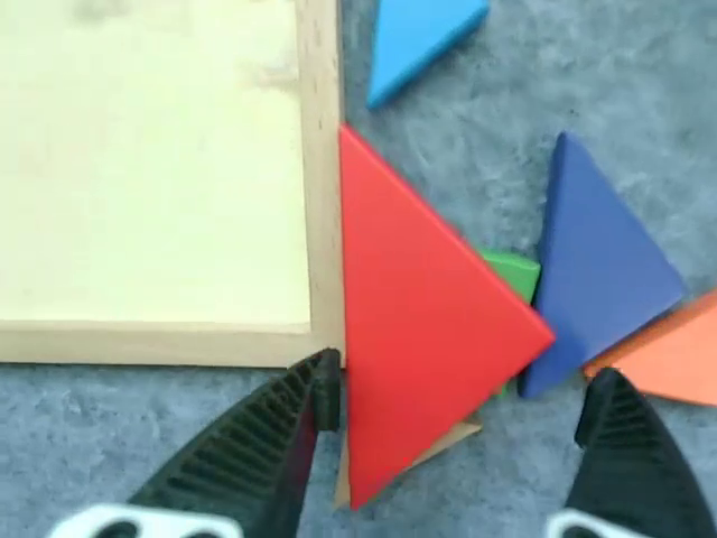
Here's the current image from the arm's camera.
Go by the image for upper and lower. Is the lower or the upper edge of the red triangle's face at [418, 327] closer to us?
upper
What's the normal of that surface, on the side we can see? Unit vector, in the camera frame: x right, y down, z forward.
x=-0.24, y=0.17, z=-0.96
